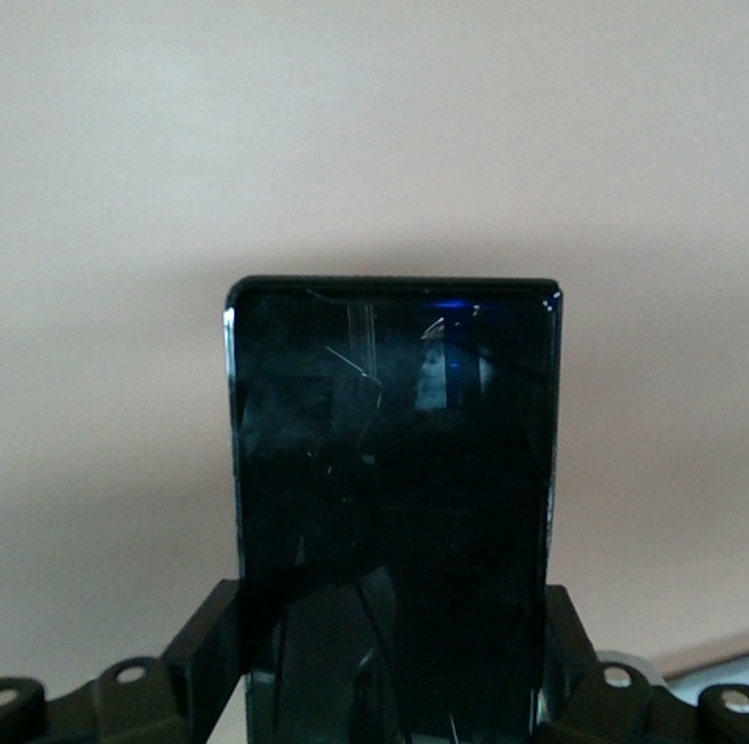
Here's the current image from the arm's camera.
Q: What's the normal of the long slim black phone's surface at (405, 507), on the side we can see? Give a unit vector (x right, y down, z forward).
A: x=-0.15, y=0.16, z=-0.98
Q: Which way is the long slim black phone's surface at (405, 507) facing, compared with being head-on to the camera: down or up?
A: Down
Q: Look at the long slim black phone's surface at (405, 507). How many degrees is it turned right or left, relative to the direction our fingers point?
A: 3° left
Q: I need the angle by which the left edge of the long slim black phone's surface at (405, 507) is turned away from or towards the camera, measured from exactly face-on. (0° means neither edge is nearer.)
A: 6° away
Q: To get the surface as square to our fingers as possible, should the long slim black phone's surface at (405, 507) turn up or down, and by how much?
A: Turn it 5° up
